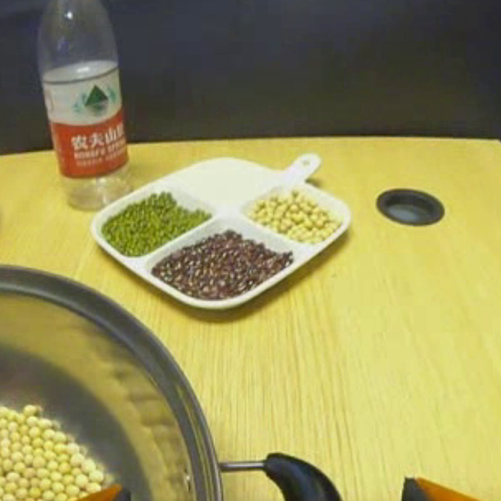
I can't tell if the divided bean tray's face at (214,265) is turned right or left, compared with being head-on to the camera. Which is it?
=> left
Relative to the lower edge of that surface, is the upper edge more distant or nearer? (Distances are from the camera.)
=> more distant
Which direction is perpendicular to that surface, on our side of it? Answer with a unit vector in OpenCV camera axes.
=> x=-0.07, y=-0.78, z=-0.62
